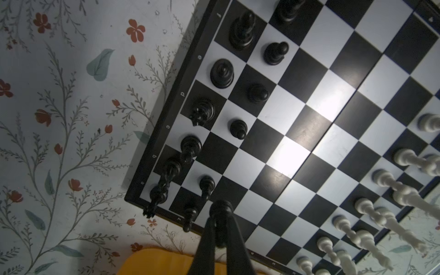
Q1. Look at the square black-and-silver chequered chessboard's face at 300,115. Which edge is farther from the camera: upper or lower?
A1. the lower edge

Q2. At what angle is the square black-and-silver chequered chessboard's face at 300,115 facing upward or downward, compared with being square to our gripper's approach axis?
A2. 10 degrees upward

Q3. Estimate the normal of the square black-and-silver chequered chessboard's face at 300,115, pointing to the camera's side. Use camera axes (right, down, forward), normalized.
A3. (0.01, 0.28, -0.96)

